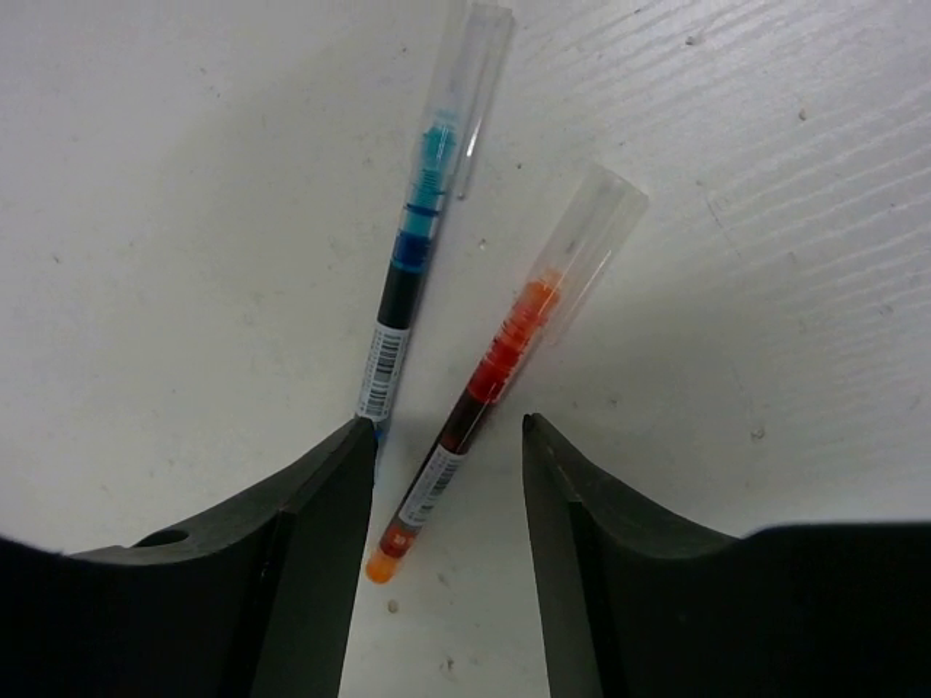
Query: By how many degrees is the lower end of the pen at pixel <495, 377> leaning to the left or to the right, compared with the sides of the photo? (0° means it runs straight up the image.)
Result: To the left by 33°
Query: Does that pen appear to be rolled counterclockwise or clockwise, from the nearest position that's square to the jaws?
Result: Clockwise
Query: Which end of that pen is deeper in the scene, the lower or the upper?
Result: The lower end
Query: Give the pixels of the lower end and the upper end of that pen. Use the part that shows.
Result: <366, 576> and <622, 179>
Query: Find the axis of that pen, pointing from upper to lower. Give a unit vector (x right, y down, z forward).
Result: (-0.48, 0.80, 0.37)
